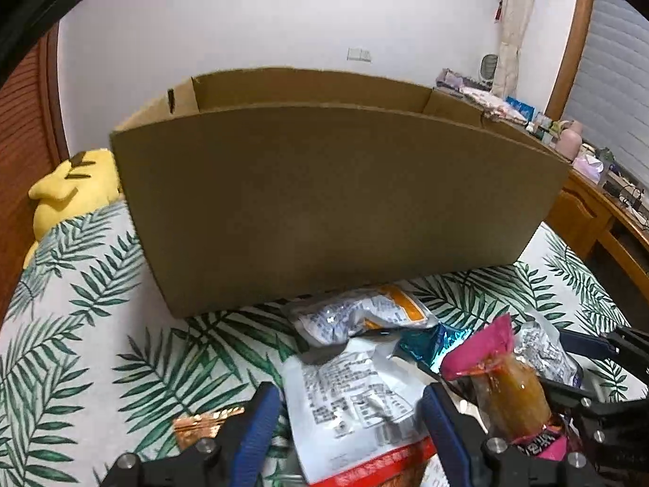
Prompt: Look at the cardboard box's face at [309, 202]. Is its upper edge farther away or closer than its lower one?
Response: closer

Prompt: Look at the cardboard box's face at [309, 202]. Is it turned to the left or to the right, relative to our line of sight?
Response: to the right

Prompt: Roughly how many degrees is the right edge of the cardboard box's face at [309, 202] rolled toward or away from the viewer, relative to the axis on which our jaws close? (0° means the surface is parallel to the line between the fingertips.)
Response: away from the viewer by 19°

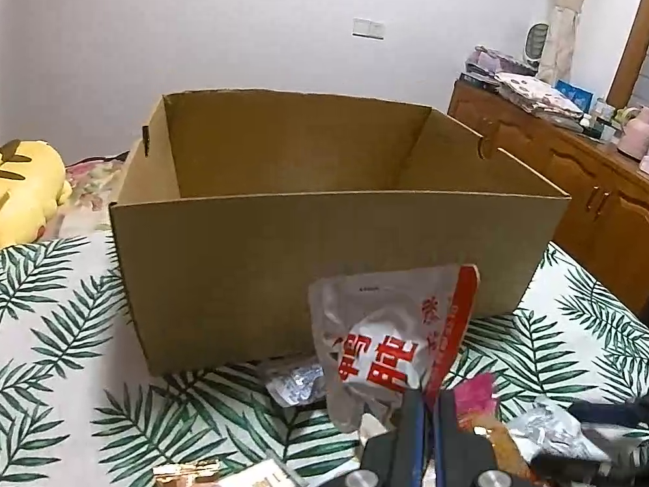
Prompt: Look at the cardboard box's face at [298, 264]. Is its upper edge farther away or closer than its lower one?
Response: closer

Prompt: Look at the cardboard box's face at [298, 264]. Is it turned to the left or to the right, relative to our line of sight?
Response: to the right

